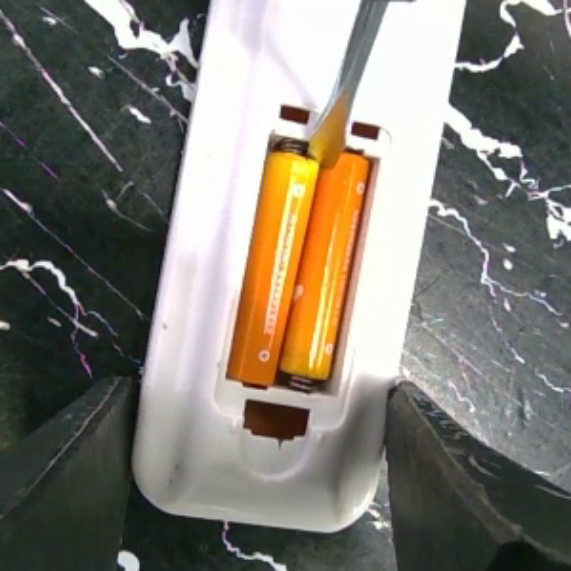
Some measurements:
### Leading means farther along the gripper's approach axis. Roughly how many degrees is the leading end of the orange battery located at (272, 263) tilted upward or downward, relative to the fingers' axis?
upward by 42 degrees

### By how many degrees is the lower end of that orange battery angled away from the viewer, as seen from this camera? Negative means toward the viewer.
-2

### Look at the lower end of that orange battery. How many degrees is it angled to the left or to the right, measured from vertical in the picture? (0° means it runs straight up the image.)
to the left by 11 degrees

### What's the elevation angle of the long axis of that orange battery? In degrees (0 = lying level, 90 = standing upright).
2 degrees

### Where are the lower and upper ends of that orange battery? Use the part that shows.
(249, 384) and (295, 141)

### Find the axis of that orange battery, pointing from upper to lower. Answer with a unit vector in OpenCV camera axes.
x=-0.19, y=0.98, z=0.00

